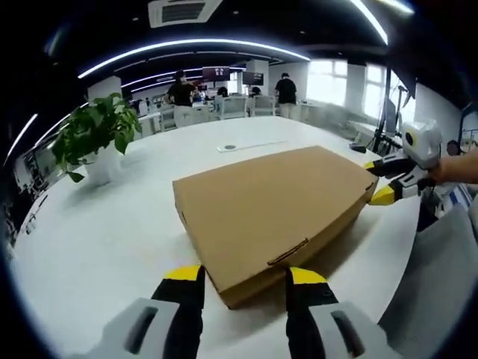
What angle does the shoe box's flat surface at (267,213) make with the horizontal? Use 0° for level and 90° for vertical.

1°

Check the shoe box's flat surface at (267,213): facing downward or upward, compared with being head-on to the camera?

Up

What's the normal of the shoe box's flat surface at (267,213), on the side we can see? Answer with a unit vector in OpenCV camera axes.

[-0.05, -0.85, -0.53]

